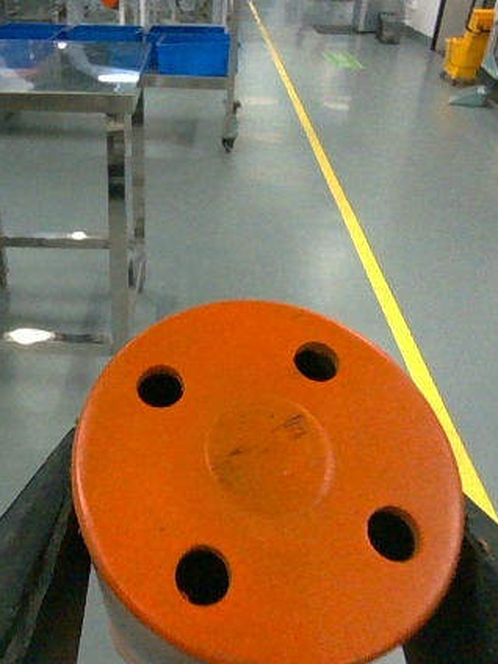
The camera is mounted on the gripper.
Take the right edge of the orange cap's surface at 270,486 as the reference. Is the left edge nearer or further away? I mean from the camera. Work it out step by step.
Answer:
Normal (right, down, forward): (0.12, -0.38, -0.92)
Result: Nearer.
